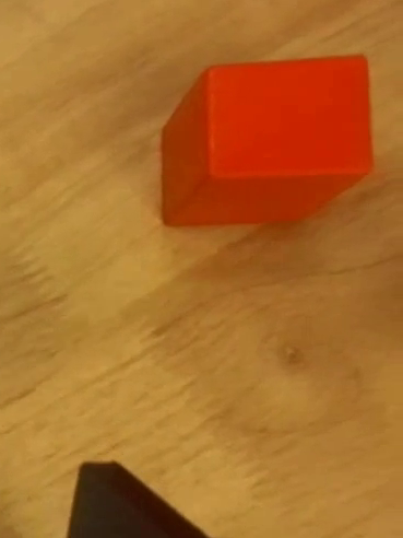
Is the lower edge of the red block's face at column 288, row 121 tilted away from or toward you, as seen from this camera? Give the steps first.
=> Normal (right, down, forward): (0.29, -0.25, -0.93)
Result: toward
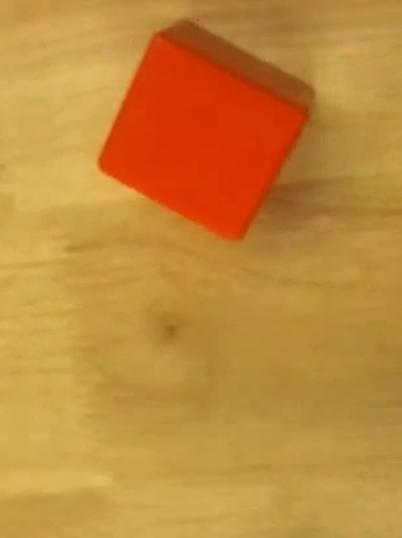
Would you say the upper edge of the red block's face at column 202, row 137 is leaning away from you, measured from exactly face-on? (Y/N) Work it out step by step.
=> Normal (right, down, forward): (-0.14, 0.29, -0.95)
Result: N
